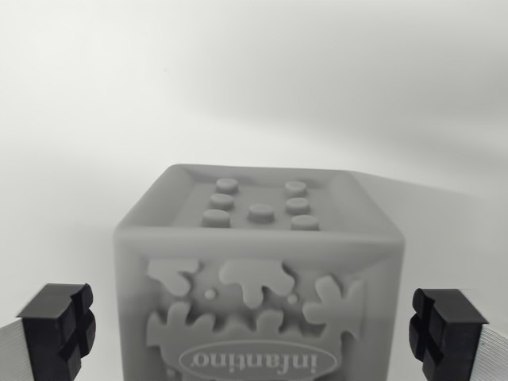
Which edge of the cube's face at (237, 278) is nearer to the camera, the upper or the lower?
upper

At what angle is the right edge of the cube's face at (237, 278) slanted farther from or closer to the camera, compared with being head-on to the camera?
3° closer

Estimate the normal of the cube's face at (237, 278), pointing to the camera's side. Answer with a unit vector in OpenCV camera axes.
(-0.01, 0.23, -0.97)

